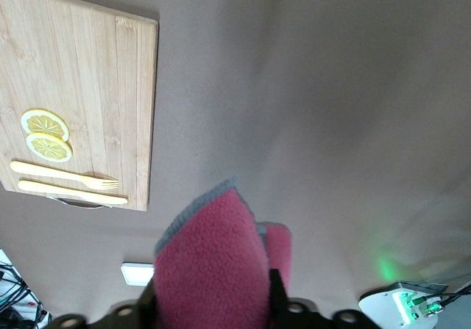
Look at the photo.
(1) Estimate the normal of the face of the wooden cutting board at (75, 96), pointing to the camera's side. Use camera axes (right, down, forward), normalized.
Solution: (0.01, 0.68, -0.73)
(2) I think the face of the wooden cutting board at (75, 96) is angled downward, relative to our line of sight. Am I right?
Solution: yes
